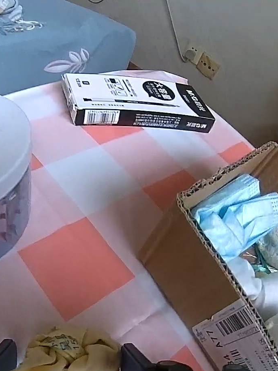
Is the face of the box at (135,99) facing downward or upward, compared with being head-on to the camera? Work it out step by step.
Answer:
Normal (right, down, forward): x=0.31, y=-0.61, z=-0.73
Result: Upward
